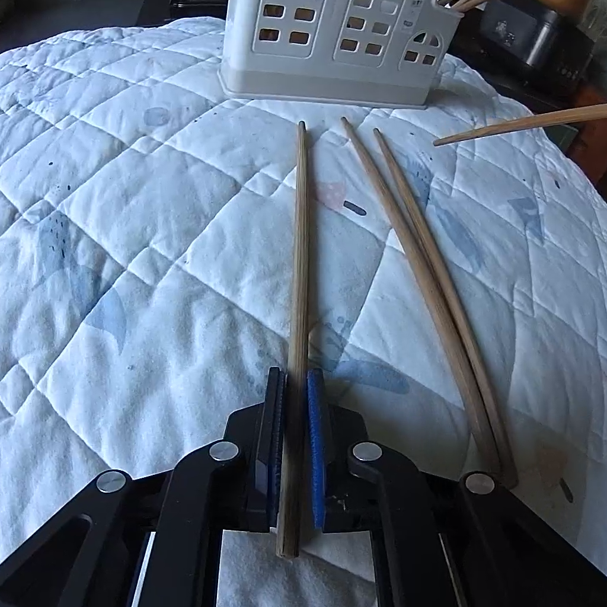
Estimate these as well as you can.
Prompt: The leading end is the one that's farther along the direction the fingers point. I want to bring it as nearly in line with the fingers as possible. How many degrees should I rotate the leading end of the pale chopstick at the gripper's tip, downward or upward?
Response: turn it downward by 38°

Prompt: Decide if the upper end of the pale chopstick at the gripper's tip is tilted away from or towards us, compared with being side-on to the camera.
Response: away from us

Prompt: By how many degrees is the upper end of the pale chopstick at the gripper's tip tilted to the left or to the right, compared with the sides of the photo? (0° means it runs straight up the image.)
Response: to the right by 2°

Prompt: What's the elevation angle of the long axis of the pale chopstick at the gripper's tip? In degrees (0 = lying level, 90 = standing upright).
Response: 0°

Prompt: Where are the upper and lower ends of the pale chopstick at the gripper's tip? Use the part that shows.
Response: (x=305, y=121) and (x=288, y=557)

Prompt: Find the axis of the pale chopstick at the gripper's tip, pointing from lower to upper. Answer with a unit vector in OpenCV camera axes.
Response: (0.02, -0.83, 0.56)

